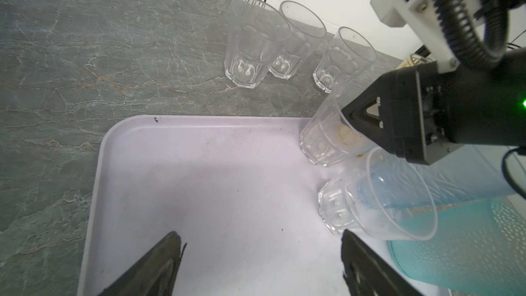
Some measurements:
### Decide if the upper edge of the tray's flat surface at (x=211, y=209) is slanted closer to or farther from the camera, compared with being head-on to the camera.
Farther.

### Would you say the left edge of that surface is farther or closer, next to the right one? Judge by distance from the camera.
Closer.

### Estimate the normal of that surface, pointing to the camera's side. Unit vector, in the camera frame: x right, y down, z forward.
x=0.38, y=-0.44, z=-0.81

